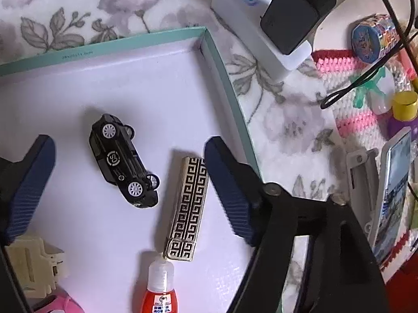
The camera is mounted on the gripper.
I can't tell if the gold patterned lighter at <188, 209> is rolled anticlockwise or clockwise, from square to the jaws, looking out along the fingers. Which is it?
Clockwise
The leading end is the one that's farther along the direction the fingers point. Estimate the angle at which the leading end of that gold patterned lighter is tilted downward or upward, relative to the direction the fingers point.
Upward by 48 degrees
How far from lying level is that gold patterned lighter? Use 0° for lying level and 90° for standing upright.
0 degrees
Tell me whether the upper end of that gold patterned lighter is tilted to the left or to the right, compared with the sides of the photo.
To the right
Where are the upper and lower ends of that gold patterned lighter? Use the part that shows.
<198, 156> and <175, 261>
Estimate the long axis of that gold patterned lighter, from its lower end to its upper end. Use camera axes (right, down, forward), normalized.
[0.13, -0.98, 0.18]
